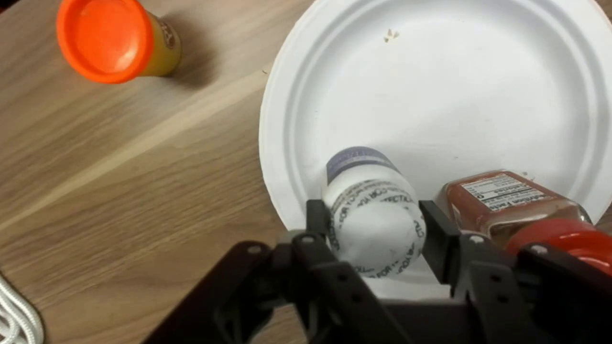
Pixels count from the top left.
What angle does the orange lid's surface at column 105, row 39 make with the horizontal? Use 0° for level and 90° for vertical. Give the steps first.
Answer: Normal (right, down, forward): [-0.19, 0.21, -0.96]
Up: [-0.12, 0.21, -0.97]
Result: 4 degrees.
